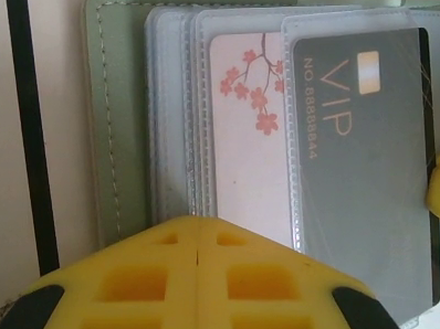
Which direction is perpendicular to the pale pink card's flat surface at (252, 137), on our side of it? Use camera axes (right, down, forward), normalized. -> x=0.51, y=0.20, z=-0.84
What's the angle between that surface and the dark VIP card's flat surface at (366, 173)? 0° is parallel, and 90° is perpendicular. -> 3 degrees.
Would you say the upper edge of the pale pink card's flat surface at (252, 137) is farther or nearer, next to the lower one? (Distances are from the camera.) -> Nearer.
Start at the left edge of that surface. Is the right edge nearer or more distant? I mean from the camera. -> More distant.
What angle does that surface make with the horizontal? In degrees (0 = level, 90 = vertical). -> 5 degrees.
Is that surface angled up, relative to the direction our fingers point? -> Yes.
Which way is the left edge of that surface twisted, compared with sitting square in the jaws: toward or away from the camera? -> Toward.
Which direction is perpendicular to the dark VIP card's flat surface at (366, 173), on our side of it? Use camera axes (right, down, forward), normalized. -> x=0.56, y=0.18, z=-0.81
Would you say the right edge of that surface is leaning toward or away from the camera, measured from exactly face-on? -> Away.
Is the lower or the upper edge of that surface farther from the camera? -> Lower.
